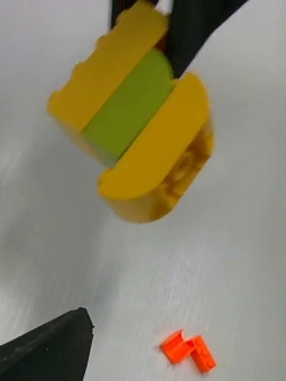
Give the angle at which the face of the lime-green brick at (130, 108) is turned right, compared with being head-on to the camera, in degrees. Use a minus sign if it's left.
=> -16
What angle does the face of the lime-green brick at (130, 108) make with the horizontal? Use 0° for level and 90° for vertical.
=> 37°
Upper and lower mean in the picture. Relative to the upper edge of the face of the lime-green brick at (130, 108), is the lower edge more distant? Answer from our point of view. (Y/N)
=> N
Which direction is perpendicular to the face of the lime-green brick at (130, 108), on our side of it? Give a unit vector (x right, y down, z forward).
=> x=-0.22, y=-0.38, z=-0.90
